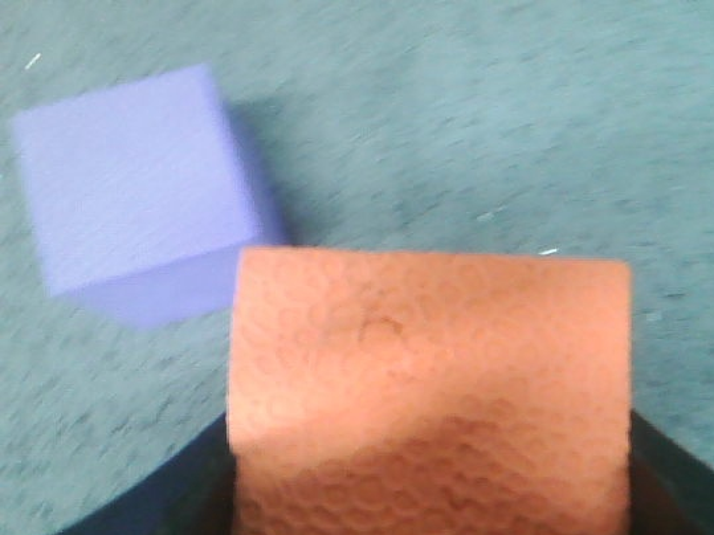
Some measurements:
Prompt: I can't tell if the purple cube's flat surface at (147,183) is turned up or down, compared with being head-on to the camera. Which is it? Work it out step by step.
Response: Normal (right, down, forward): x=-0.10, y=-0.28, z=-0.95
Result: up

